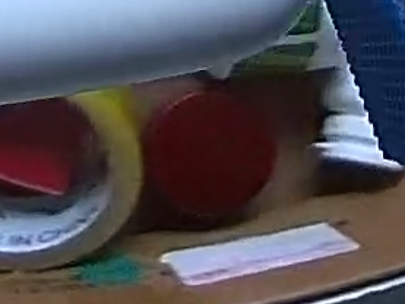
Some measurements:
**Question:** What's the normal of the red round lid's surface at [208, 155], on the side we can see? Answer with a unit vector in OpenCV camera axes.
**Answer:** (0.27, 0.06, -0.96)

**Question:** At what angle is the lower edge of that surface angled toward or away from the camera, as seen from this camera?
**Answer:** away from the camera by 4°

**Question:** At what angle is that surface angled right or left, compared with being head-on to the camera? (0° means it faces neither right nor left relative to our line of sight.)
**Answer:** right by 16°

